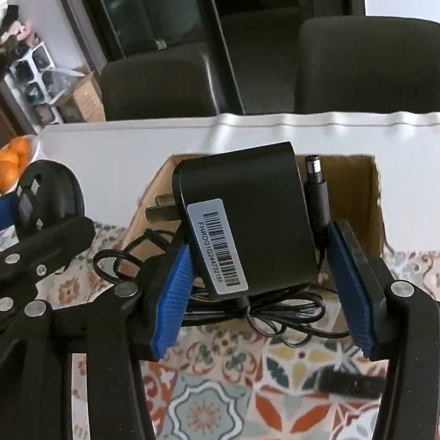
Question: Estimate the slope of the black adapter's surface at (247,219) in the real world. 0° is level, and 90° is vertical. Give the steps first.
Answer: Normal (right, down, forward): x=-0.13, y=0.07, z=-0.99
Up: x=-0.29, y=-0.57, z=-0.77
Result: 41°

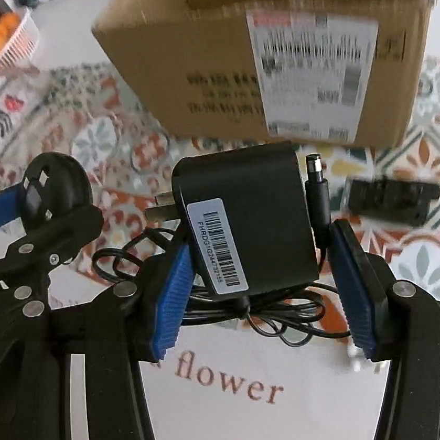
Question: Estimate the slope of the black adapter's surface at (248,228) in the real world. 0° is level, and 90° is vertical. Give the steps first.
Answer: Normal (right, down, forward): x=-0.10, y=0.18, z=-0.98
Up: x=-0.34, y=-0.30, z=-0.89
Result: 31°

